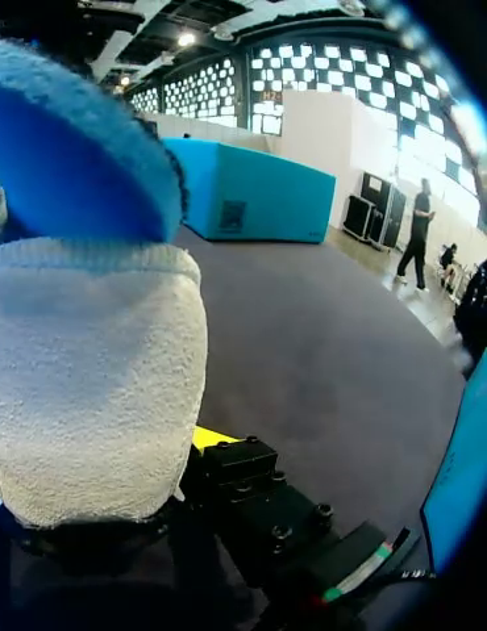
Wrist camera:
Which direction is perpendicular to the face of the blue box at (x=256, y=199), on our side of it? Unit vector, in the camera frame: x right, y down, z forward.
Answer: [0.55, 0.59, -0.59]
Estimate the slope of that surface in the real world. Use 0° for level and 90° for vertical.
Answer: 90 deg
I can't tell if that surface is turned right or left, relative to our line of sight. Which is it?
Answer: right
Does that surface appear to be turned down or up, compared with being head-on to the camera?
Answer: down
